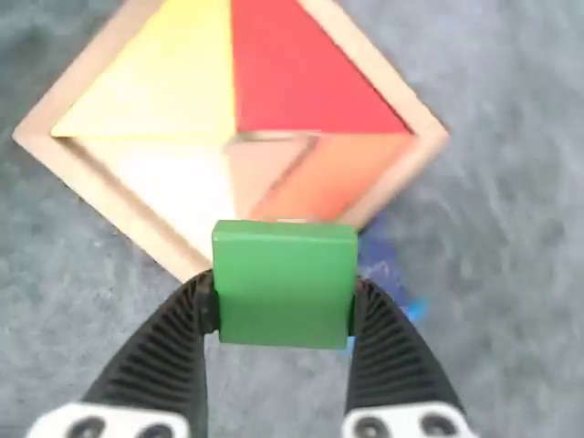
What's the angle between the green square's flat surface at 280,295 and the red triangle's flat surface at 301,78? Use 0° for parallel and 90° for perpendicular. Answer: 12°.
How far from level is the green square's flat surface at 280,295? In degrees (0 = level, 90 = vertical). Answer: 12°.
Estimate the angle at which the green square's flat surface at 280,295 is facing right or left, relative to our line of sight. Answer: Left by 7°.
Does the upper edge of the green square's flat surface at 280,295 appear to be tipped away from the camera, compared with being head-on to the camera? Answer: No.
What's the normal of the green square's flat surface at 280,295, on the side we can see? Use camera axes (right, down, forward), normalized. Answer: x=-0.08, y=0.31, z=-0.95
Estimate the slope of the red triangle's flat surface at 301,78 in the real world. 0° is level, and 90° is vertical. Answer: 1°.
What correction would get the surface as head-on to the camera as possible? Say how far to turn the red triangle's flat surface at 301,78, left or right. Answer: Turn it left by 8°.
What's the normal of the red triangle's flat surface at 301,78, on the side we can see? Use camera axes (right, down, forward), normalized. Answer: x=0.12, y=0.23, z=-0.96
